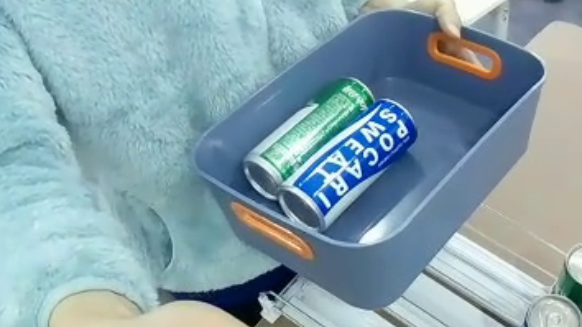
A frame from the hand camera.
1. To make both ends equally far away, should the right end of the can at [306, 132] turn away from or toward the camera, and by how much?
turn it 29 deg toward the camera
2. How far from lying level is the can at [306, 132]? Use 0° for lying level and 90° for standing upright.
3 deg
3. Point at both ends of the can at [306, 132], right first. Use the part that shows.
[364, 84] and [248, 182]
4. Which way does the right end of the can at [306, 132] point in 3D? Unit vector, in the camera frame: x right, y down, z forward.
(0.67, -0.60, 0.44)
